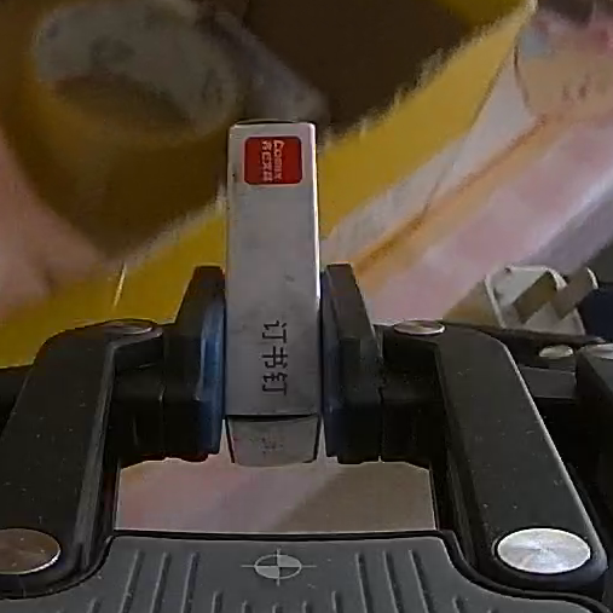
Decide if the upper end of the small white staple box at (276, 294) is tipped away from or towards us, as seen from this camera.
away
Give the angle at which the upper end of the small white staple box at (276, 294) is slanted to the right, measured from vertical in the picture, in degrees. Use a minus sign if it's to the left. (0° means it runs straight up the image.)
1
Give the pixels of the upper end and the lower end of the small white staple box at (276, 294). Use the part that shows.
(279, 122) and (273, 466)
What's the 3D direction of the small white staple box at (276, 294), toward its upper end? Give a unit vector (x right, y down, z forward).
x=-0.01, y=-0.86, z=0.50
